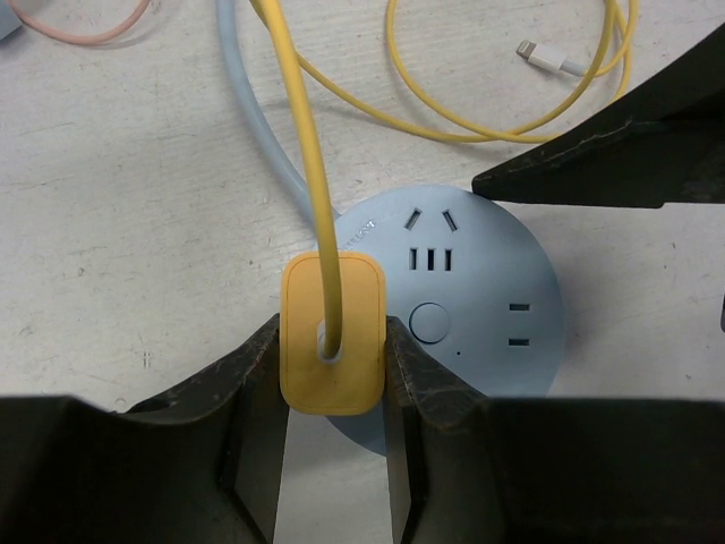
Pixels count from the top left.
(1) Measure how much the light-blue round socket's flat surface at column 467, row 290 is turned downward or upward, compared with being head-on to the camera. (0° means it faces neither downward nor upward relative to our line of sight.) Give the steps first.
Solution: Normal (right, down, forward): [0.04, -0.06, -1.00]
Result: up by 1 deg
